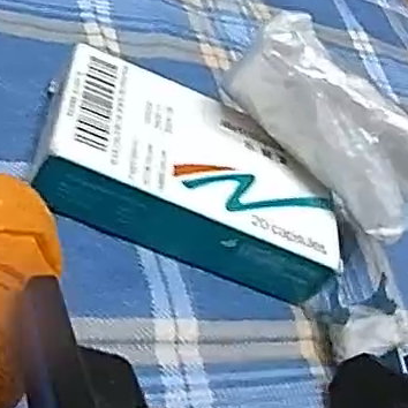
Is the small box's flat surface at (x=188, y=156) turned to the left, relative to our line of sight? No
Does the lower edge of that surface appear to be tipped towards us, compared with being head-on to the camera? Yes
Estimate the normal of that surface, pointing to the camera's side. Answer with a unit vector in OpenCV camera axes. x=0.49, y=-0.58, z=-0.65
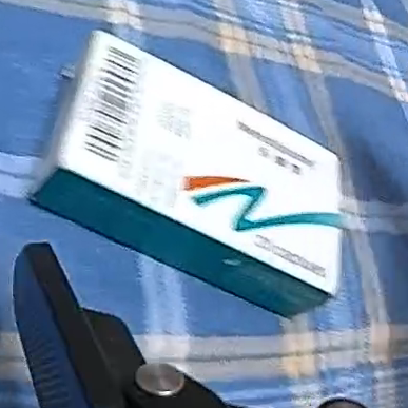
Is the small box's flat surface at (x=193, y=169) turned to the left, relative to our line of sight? No
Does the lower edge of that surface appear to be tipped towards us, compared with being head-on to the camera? Yes
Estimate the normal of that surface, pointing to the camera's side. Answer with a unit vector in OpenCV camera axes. x=0.55, y=-0.42, z=-0.72
